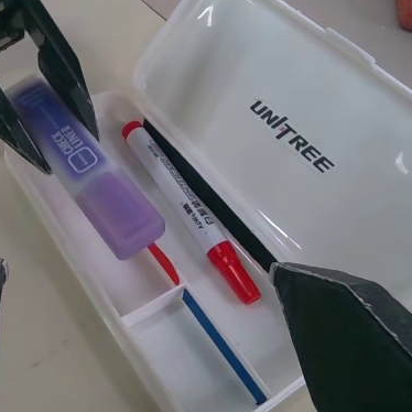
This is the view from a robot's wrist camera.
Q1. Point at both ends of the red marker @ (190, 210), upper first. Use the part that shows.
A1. (128, 123) and (255, 301)

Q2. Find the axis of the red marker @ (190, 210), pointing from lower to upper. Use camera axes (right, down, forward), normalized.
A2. [-0.53, -0.74, 0.41]

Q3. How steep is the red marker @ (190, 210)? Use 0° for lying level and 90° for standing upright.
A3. 0 degrees.

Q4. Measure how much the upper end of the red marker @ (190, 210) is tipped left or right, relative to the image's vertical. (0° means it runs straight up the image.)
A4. Left by 35 degrees.

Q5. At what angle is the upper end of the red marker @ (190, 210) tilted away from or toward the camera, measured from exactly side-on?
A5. Away by 27 degrees.

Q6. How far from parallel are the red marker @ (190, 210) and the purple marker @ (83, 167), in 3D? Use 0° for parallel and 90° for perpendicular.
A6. 10 degrees.

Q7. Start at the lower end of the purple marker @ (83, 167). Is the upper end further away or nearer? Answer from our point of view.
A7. Further away.

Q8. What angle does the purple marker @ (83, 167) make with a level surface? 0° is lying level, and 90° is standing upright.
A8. 6 degrees.

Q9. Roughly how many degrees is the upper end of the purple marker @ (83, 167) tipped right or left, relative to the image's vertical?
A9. Left by 37 degrees.

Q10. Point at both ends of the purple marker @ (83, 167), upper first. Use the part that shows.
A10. (19, 81) and (144, 248)

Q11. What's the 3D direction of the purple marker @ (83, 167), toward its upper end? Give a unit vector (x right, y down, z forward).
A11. [-0.62, -0.74, 0.26]

